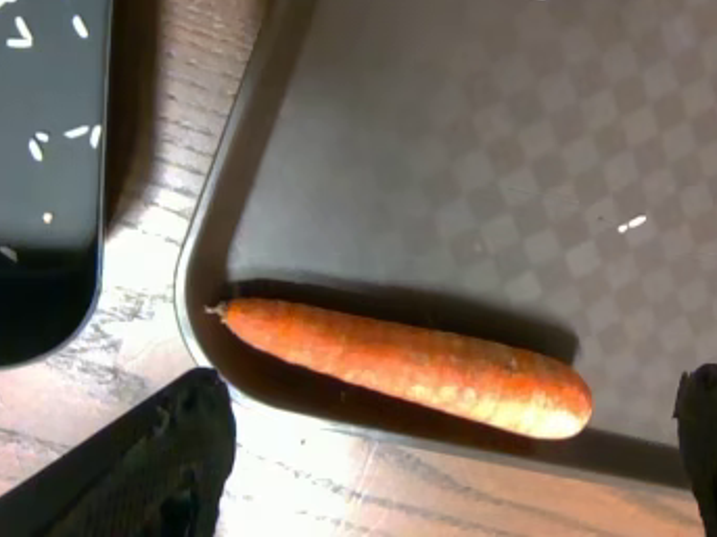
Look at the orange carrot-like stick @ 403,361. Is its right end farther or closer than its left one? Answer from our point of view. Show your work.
Ends: right 592,410; left 215,312
Axis, left to right (right, down, forward): (0.95, 0.28, 0.10)
Result: Farther.
